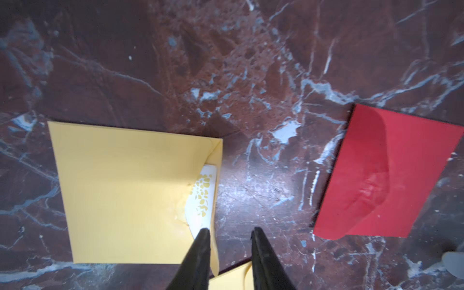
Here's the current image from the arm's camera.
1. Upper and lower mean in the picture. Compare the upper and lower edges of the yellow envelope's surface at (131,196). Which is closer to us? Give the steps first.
Normal (right, down, forward): [0.12, 0.29, -0.95]
Result: upper
